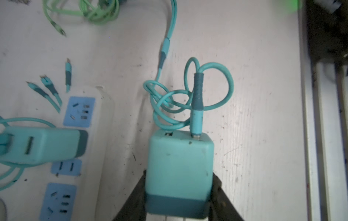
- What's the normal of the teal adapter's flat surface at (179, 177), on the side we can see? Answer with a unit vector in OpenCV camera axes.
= [-0.06, 0.04, -1.00]
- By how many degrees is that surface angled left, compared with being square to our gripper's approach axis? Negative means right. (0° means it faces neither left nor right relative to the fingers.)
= 3
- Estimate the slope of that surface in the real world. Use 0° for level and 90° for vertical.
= 14°
